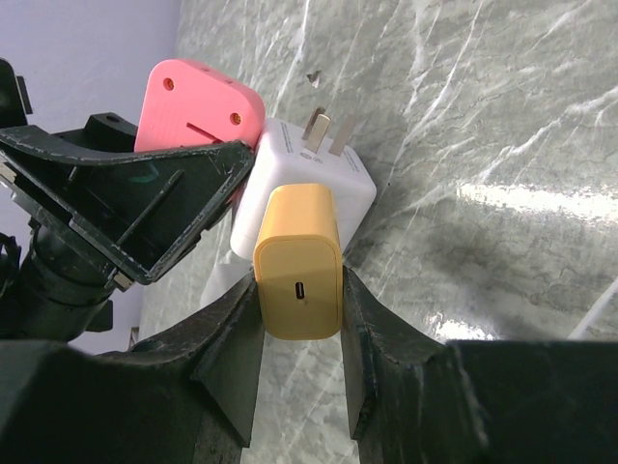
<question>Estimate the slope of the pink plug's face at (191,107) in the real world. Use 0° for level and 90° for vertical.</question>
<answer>53 deg.</answer>
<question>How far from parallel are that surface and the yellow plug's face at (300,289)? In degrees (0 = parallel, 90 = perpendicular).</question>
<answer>10 deg.</answer>
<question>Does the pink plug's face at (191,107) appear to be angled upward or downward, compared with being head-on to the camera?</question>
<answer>Down.</answer>
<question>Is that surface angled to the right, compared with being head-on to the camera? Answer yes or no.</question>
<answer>No.</answer>
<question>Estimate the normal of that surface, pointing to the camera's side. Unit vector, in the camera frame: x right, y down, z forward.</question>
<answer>x=-0.18, y=0.43, z=-0.88</answer>
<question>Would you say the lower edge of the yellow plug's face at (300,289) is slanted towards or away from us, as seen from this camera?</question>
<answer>Away.</answer>
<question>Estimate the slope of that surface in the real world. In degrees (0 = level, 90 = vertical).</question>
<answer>64 deg.</answer>
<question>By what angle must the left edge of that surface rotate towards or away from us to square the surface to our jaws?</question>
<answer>0 deg.</answer>
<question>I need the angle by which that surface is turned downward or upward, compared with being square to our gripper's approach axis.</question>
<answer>21 deg up.</answer>
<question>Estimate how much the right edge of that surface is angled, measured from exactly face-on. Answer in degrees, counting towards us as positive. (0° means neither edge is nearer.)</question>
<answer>3</answer>
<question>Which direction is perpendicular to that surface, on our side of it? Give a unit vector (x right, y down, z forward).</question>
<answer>x=-0.02, y=0.50, z=-0.87</answer>
